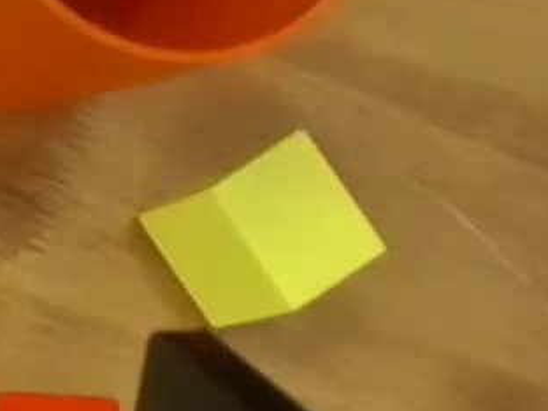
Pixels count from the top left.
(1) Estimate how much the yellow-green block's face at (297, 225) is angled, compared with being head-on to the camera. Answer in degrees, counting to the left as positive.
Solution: -33
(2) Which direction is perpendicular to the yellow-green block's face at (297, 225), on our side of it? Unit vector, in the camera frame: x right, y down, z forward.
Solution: x=0.52, y=-0.17, z=-0.83
